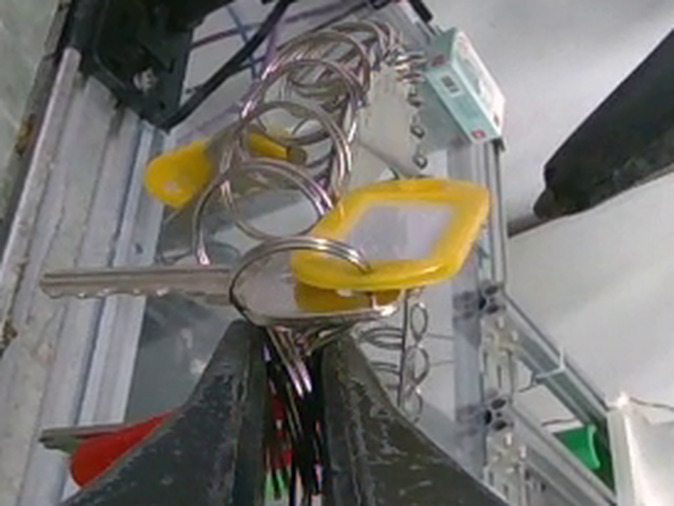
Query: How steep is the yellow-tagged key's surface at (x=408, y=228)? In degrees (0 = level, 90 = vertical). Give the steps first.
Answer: Normal (right, down, forward): x=-0.04, y=-0.92, z=-0.39
Up: x=0.83, y=-0.29, z=-0.47
Result: 65 degrees.
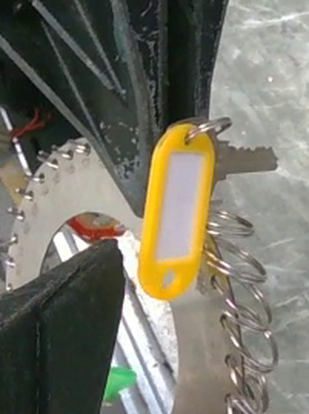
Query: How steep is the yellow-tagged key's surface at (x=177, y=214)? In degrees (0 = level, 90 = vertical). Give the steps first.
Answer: Normal (right, down, forward): x=0.54, y=0.24, z=-0.81
Up: x=-0.42, y=-0.02, z=-0.91
Result: 60 degrees.
